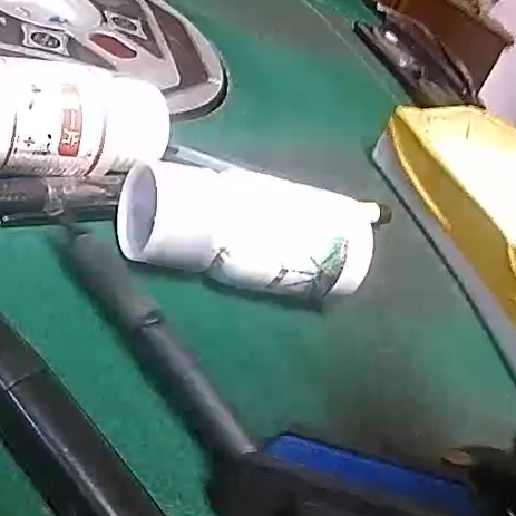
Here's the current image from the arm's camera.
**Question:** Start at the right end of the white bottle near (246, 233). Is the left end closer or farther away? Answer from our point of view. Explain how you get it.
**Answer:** Ends: left (119, 201); right (370, 268)
Axis, right to left (right, down, forward): x=-0.84, y=-0.20, z=-0.50
Result: Closer.

